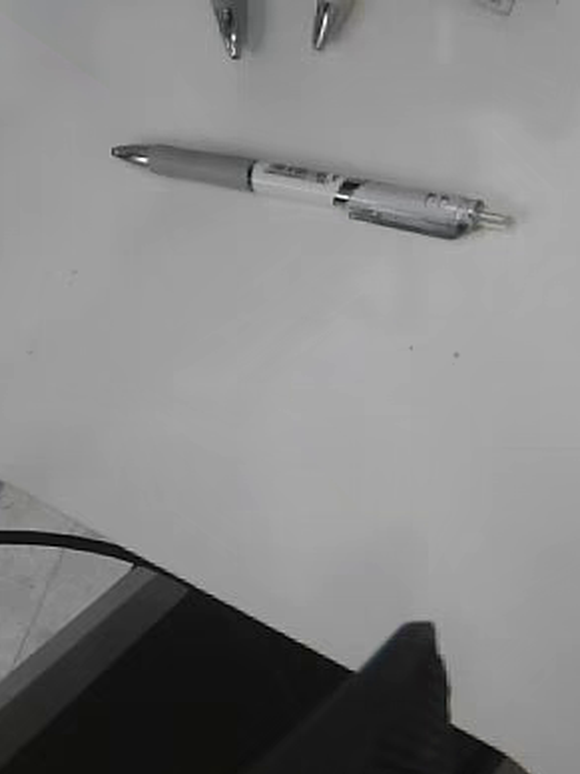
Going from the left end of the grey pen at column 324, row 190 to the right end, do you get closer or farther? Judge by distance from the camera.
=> closer
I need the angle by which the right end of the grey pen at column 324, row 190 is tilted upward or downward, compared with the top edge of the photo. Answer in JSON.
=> {"direction": "down", "degrees": 11}
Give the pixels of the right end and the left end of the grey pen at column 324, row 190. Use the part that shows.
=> column 510, row 228 and column 112, row 148
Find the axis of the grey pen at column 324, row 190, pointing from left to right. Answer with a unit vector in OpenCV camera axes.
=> (0.91, 0.19, -0.37)
